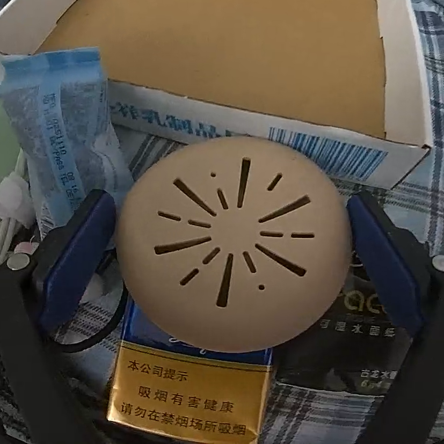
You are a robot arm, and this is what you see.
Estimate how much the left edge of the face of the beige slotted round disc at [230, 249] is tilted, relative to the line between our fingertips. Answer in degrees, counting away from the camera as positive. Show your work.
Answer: Normal (right, down, forward): [-0.03, -0.35, -0.94]
Line between the fingertips: [1.00, 0.00, -0.01]
Result: 1
